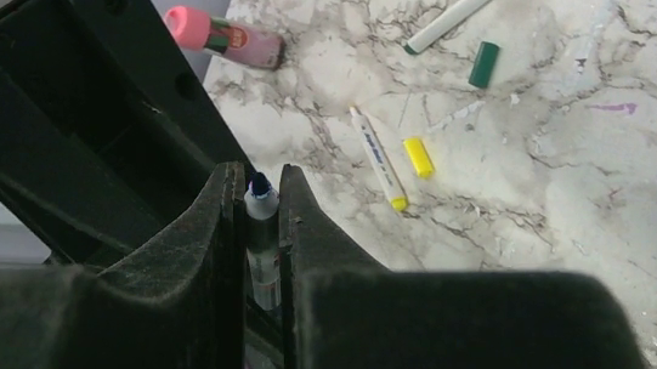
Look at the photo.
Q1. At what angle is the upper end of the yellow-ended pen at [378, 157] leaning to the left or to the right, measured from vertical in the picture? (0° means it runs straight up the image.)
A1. 26° to the left

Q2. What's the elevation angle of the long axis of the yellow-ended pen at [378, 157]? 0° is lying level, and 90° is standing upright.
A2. 0°

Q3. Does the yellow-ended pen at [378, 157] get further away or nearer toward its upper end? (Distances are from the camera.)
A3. further away

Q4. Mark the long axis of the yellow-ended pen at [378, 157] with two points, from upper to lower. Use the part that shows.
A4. [353, 105] and [404, 212]

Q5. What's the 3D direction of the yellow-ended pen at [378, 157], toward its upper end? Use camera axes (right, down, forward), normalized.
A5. (-0.31, -0.79, 0.52)

